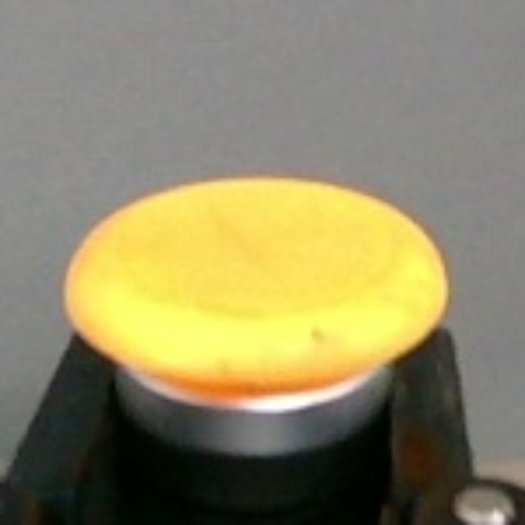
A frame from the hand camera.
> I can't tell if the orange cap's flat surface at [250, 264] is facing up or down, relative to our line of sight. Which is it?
Up
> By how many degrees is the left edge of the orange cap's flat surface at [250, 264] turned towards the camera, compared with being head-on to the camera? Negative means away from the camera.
-2
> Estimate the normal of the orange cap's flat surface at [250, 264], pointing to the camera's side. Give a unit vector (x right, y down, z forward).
x=-0.02, y=-0.85, z=-0.53
